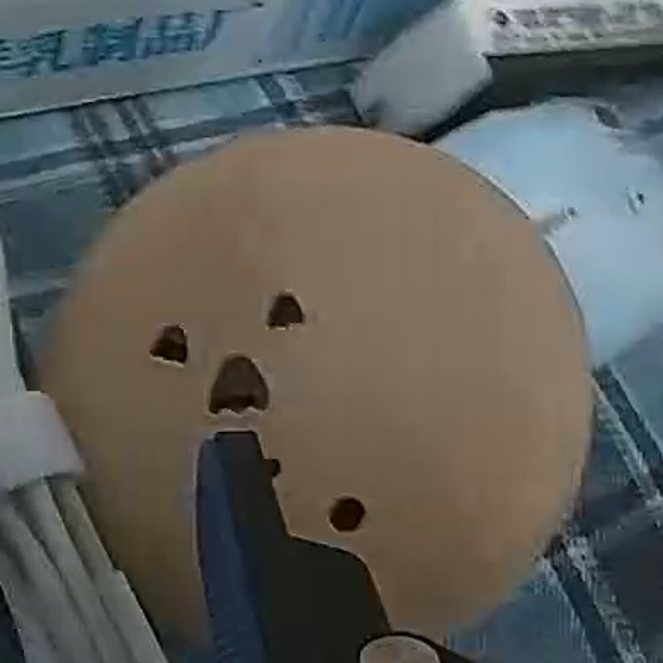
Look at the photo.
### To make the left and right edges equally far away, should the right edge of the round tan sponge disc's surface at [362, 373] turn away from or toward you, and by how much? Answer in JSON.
{"turn": "toward", "degrees": 6}

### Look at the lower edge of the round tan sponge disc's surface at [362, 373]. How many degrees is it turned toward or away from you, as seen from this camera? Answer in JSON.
{"direction": "toward", "degrees": 9}

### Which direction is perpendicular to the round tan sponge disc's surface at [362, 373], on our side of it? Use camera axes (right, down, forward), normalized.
x=0.08, y=-0.20, z=-0.98

